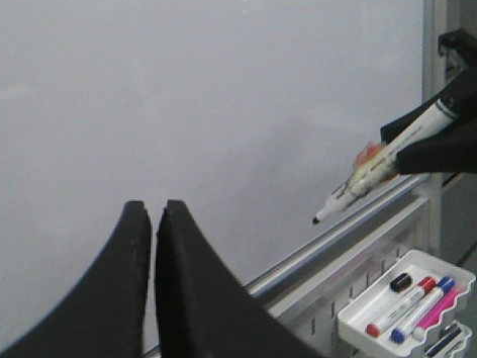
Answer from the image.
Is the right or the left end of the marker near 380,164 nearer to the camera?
the right end
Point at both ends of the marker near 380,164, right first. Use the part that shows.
451,100 and 314,224
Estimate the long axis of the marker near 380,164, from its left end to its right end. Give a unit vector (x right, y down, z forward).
[0.55, -0.62, -0.55]
